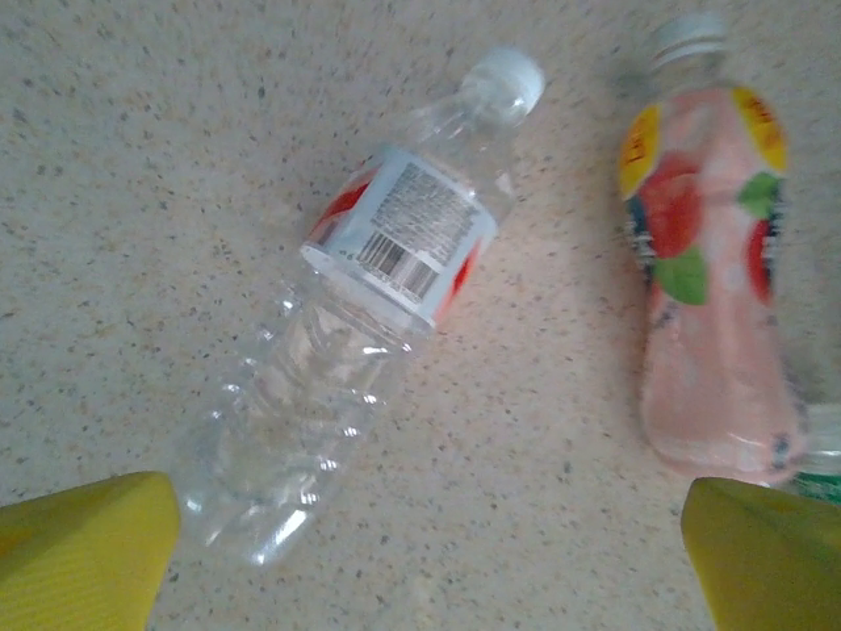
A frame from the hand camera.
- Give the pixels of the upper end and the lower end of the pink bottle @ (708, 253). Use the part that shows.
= (693, 14) and (721, 479)
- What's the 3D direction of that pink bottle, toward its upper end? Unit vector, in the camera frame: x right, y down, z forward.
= x=-0.07, y=-1.00, z=-0.01
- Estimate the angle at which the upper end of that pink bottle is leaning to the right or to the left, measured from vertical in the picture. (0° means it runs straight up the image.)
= 3° left
